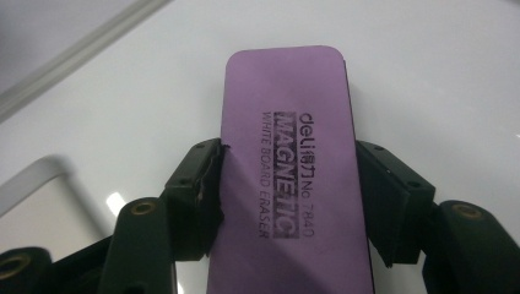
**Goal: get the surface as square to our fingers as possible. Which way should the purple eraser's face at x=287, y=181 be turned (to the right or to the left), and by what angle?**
Turn it right by 8 deg.

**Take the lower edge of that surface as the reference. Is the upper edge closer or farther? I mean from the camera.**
Farther.

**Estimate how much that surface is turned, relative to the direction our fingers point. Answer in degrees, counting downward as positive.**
-38

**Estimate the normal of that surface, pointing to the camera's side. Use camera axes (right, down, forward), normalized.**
x=-0.10, y=-0.33, z=-0.94

